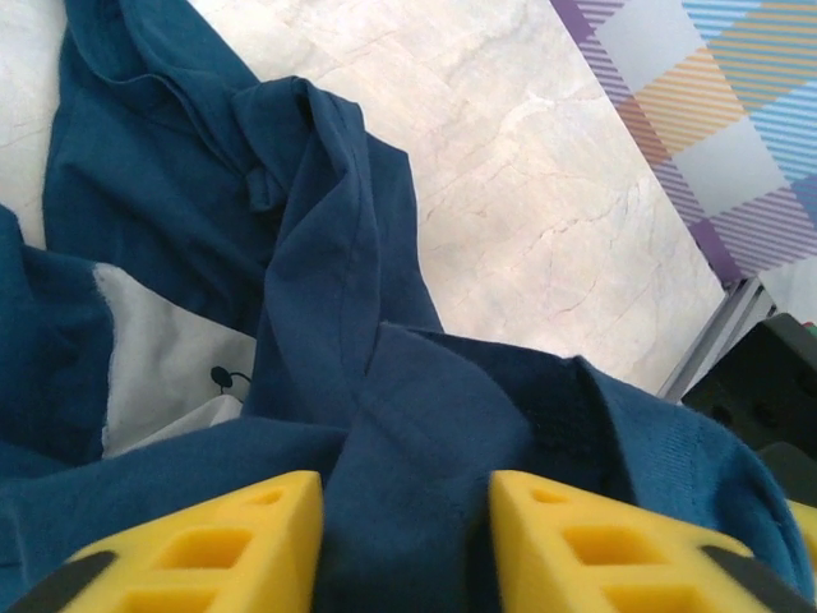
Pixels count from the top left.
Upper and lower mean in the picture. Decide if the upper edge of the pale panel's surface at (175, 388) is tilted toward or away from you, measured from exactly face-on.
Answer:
away from me
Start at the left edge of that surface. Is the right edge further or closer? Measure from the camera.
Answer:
further
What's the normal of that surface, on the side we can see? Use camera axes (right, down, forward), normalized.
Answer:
x=0.76, y=-0.28, z=-0.58
